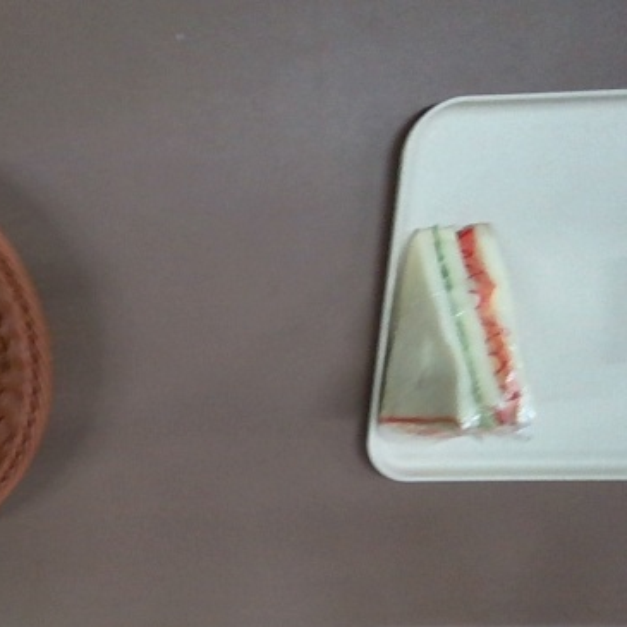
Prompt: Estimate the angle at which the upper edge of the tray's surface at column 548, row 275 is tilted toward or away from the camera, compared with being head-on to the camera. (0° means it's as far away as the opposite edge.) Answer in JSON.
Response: {"direction": "toward", "degrees": 11}

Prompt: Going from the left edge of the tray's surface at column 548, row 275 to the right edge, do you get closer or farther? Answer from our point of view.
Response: Farther

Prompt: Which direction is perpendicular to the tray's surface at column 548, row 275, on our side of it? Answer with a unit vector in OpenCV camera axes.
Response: (0.26, 0.19, -0.94)

